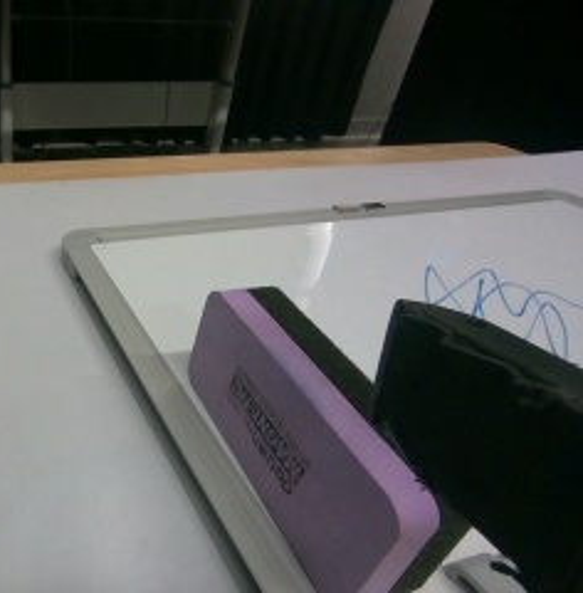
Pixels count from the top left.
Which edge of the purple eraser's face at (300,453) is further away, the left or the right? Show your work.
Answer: Normal (right, down, forward): (-0.78, 0.04, -0.63)
Result: The left edge
